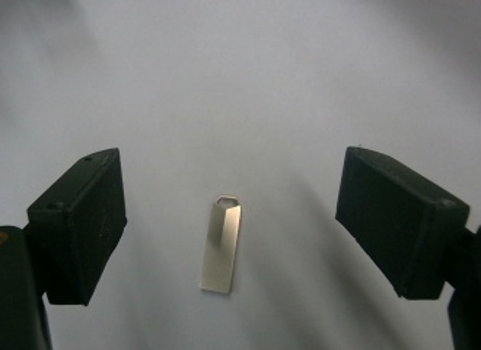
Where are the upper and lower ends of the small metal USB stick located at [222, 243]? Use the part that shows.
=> [229, 196] and [213, 292]
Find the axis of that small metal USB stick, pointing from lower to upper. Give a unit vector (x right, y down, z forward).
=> x=0.15, y=-0.94, z=0.30
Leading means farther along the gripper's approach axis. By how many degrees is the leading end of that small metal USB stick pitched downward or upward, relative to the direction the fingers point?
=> up by 55°
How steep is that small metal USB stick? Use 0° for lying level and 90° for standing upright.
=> 1°
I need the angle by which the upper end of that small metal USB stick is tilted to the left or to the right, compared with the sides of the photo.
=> right by 9°
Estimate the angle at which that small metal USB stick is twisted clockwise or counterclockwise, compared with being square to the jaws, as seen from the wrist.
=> CW by 12°
